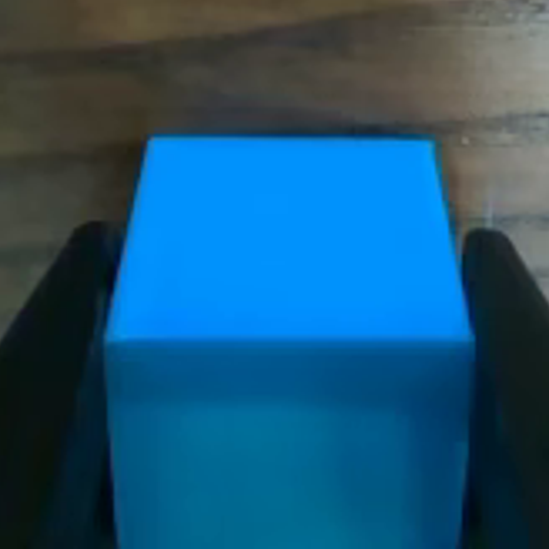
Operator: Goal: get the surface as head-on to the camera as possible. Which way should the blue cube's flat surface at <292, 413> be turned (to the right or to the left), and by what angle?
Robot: 0 degrees
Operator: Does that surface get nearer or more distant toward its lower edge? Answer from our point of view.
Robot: More distant
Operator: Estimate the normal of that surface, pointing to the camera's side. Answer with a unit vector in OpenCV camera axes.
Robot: (-0.01, 0.48, -0.88)
